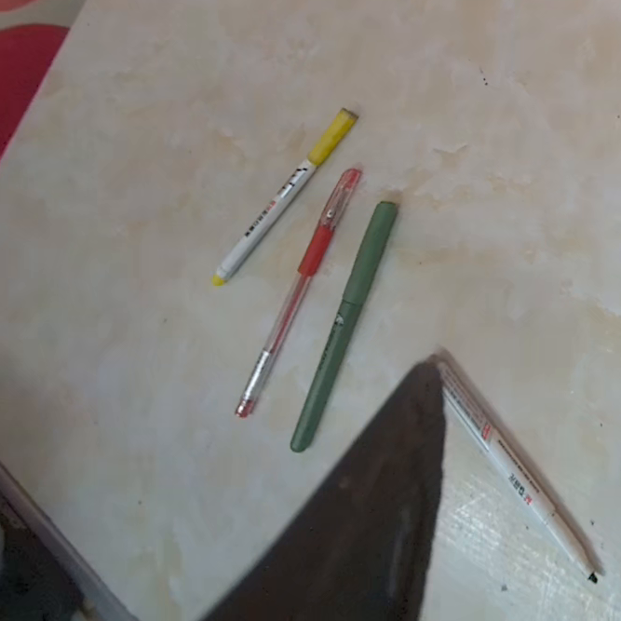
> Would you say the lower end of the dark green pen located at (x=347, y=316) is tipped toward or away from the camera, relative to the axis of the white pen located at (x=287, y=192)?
toward the camera
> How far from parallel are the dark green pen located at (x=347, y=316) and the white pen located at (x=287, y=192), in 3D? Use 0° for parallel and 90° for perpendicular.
24°
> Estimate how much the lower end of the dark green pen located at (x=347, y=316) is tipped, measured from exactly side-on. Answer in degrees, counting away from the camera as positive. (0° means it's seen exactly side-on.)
15
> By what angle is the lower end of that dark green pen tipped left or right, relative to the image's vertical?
20° left
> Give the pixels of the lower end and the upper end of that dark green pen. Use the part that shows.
(x=297, y=452) and (x=389, y=201)
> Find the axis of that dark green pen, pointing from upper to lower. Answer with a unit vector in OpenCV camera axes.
(-0.30, 0.92, 0.25)
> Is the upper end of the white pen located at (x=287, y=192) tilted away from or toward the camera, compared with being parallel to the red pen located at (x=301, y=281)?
toward the camera
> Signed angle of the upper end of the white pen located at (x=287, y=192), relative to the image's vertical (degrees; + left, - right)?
-39
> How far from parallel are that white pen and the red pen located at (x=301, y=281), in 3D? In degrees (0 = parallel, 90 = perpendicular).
20°
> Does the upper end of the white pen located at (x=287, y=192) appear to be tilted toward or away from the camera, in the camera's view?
toward the camera
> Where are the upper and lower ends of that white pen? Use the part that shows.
(x=352, y=111) and (x=214, y=285)
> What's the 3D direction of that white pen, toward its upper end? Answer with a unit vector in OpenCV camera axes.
(0.54, -0.68, -0.49)
